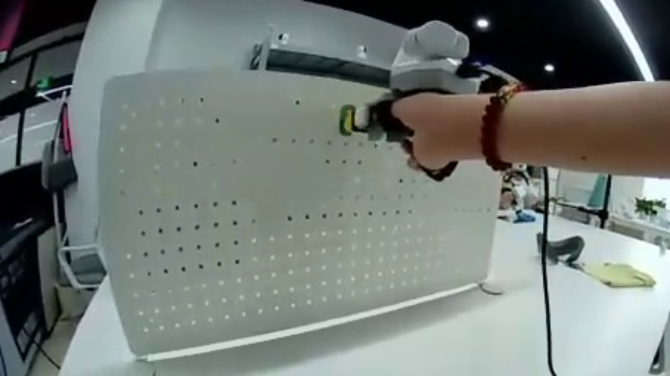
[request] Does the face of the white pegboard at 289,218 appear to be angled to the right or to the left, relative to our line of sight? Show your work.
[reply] Normal (right, down, forward): (0.40, 0.12, -0.91)
Result: Right
